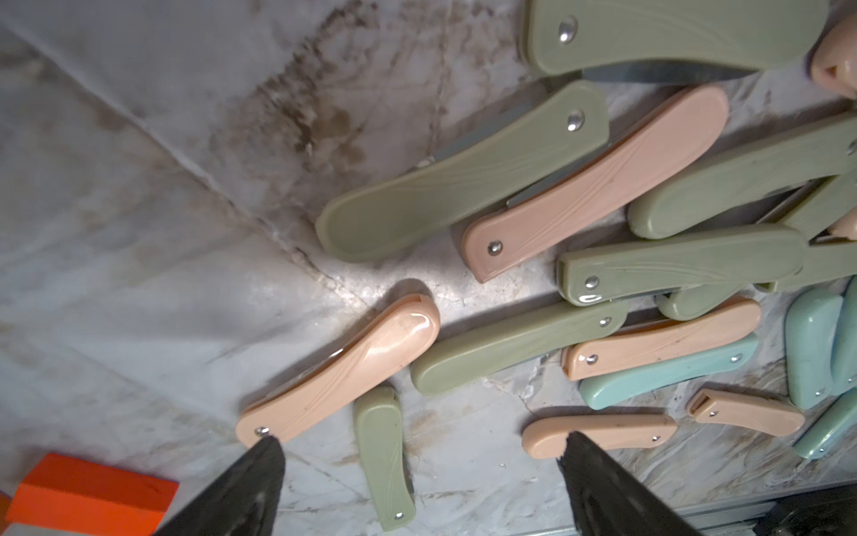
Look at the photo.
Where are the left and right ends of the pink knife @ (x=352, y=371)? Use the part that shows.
(x=243, y=449) and (x=438, y=309)
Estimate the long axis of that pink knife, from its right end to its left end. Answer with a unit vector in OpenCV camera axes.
[-0.81, 0.57, 0.12]
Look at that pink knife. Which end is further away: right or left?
Left.
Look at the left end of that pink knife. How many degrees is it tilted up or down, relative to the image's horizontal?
Down by 36 deg.
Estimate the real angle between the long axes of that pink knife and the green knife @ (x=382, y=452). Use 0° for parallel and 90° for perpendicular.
59 deg.
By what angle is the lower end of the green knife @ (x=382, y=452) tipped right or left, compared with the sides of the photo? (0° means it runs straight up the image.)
Right by 11 deg.
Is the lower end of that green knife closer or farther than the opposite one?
Farther.
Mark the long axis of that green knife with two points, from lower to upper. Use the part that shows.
(x=397, y=528) and (x=369, y=388)
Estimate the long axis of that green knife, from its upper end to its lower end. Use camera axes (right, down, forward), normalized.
[0.06, 0.89, 0.45]
